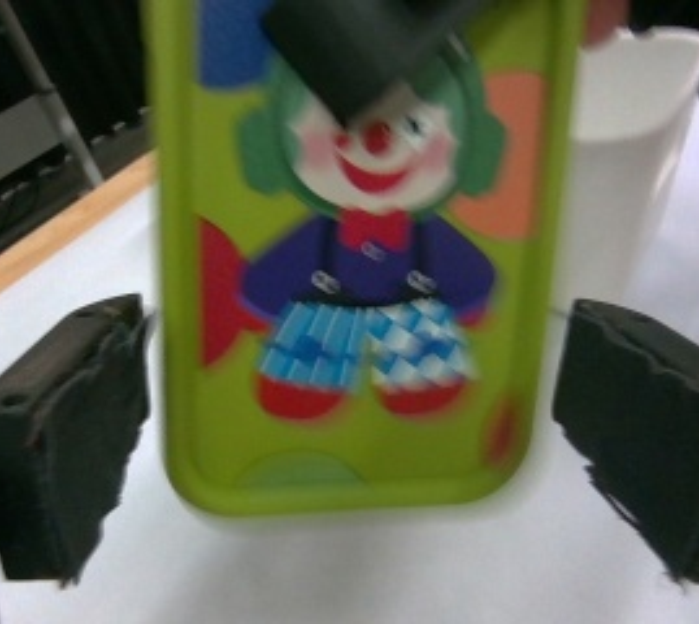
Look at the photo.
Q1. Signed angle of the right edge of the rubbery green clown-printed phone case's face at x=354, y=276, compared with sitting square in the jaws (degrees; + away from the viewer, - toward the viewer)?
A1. 5

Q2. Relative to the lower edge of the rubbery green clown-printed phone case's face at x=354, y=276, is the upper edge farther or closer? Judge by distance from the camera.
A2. Closer

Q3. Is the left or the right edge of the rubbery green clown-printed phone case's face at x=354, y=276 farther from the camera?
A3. Right

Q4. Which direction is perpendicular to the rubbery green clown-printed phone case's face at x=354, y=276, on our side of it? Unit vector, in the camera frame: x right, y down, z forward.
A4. [0.17, 0.21, -0.96]

